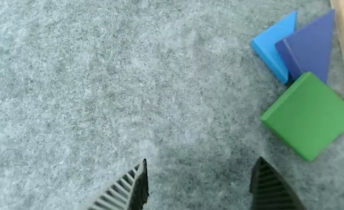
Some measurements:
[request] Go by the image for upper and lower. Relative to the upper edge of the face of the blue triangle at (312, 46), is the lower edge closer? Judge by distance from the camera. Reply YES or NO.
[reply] YES
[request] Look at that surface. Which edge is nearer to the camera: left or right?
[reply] left
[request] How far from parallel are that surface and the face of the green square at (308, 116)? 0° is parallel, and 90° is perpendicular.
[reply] 18°
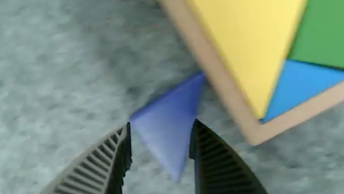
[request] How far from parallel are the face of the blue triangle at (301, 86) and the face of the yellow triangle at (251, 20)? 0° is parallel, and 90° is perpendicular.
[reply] 4°
